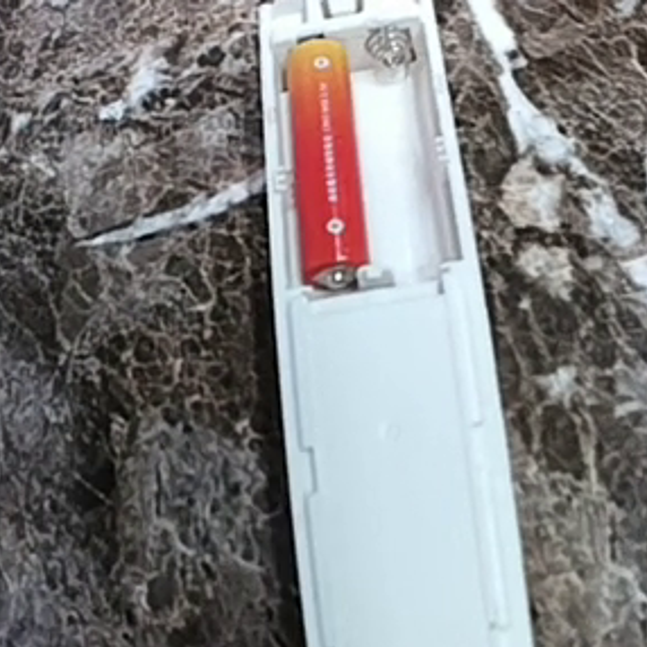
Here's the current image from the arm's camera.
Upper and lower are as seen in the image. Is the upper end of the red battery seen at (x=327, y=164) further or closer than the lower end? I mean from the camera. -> Further.
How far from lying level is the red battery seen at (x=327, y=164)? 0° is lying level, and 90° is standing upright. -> 2 deg.
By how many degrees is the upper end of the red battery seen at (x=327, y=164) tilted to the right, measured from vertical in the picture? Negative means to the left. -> -7
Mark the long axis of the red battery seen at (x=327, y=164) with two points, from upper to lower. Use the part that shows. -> (x=312, y=39) and (x=342, y=288)
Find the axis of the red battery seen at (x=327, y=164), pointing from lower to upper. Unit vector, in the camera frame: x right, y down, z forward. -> (-0.12, -0.91, 0.40)
